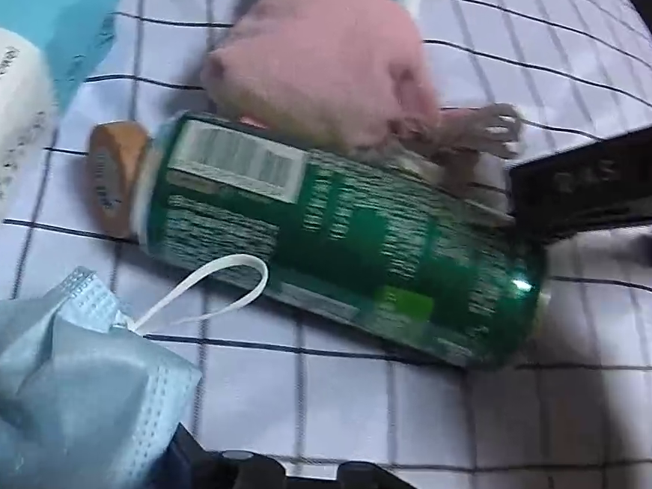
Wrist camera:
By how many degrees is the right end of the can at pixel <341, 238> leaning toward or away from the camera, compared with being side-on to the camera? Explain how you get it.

Ends: right <536, 324>; left <137, 166>
Axis, left to right (right, down, forward): x=0.94, y=0.34, z=0.07
Result: Away by 6 degrees

